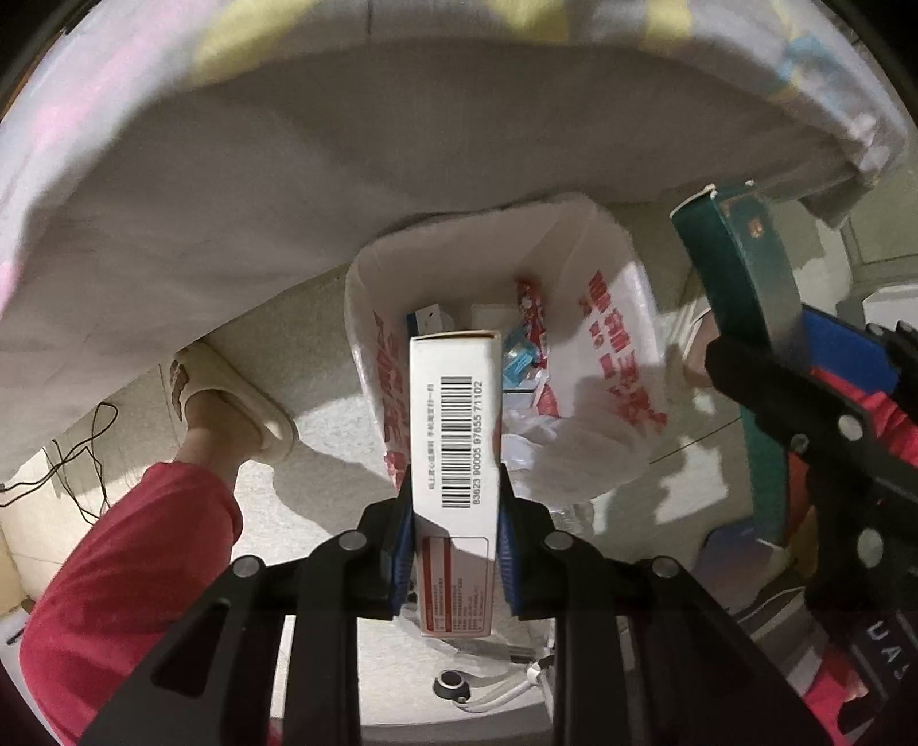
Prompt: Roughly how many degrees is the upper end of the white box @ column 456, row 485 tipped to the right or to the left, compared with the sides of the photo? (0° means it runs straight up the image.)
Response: 0°

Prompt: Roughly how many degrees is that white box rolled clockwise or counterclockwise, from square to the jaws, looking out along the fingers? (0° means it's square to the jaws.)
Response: 0°

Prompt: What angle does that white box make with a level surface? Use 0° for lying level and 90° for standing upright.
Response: 2°

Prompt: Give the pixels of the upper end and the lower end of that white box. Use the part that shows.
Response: column 457, row 331 and column 456, row 637

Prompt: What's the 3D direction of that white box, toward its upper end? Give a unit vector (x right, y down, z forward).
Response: x=0.00, y=-1.00, z=-0.01

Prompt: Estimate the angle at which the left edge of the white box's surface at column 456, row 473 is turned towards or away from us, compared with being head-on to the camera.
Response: 0°

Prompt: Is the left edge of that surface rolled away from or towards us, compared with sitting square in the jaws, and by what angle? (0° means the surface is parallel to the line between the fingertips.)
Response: 0°

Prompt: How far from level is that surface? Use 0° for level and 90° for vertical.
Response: 2°

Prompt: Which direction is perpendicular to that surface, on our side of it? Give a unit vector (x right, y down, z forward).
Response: x=0.01, y=0.01, z=-1.00

